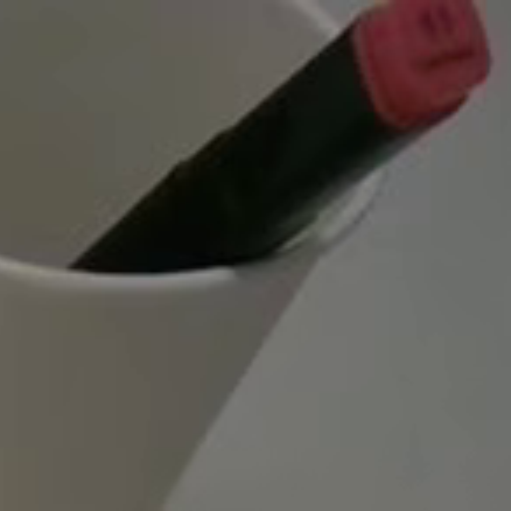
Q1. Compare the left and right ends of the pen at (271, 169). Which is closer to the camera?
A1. the right end

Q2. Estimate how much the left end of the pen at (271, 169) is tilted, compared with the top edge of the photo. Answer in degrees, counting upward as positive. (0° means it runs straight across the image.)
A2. -32

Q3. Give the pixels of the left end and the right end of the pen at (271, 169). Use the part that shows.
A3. (86, 285) and (487, 34)

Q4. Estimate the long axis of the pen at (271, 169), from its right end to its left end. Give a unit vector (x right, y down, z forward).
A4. x=-0.66, y=0.34, z=0.67

